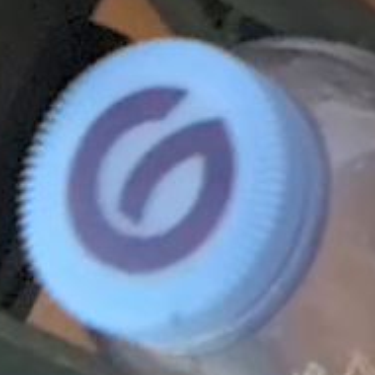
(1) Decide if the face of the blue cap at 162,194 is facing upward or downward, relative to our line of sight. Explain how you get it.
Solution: Normal (right, down, forward): x=-0.39, y=-0.16, z=-0.91
Result: Up
